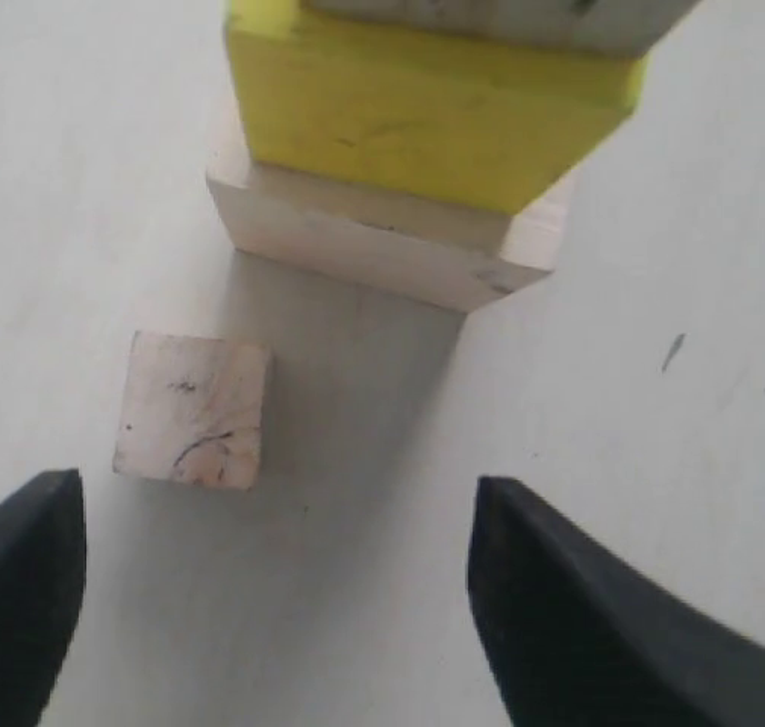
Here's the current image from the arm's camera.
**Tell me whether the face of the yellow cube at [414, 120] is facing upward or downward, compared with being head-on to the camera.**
down

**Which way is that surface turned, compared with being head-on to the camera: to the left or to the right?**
left

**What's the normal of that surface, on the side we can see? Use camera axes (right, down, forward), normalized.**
x=-0.23, y=0.97, z=-0.09

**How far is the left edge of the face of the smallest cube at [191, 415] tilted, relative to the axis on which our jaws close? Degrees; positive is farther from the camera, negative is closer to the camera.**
2

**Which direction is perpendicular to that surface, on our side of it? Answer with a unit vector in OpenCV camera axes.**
x=0.11, y=-0.07, z=-0.99

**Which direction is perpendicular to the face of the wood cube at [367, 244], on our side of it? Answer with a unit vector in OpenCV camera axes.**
x=-0.27, y=0.96, z=-0.09

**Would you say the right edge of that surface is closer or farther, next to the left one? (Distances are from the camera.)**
closer

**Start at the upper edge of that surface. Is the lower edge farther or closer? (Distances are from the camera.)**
farther

